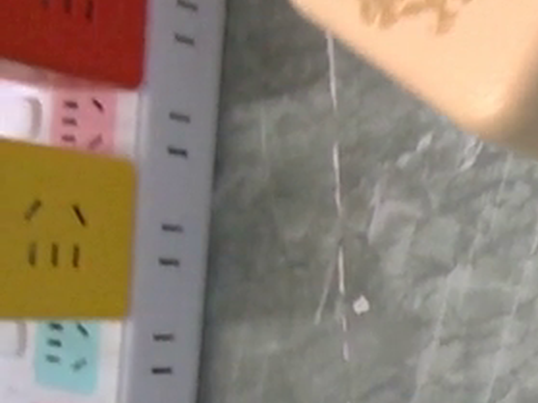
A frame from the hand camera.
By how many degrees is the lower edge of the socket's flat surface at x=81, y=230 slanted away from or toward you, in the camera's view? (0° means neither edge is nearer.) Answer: 3 deg away
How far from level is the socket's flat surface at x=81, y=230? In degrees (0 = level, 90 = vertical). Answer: 89 deg
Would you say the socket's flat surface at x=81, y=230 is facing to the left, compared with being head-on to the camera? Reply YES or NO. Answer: NO
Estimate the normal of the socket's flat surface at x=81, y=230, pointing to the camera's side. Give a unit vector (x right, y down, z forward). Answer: [0.64, 0.03, -0.76]
